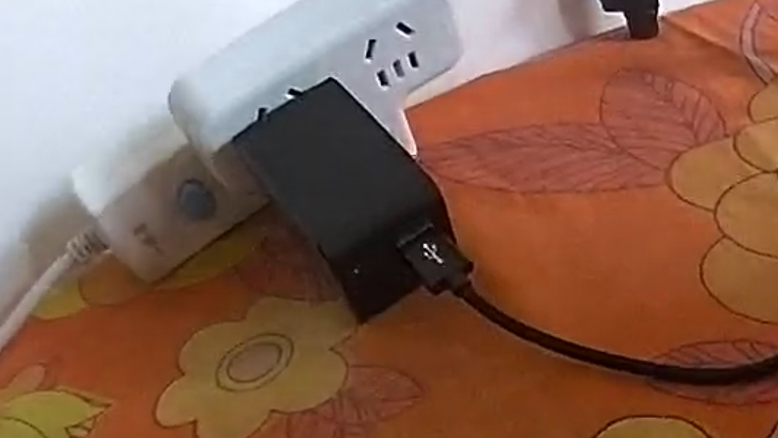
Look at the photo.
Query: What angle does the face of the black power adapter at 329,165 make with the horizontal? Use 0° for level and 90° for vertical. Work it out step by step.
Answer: Normal (right, down, forward): [-0.25, -0.61, -0.75]
Up: [-0.34, -0.80, -0.50]
Result: 19 deg
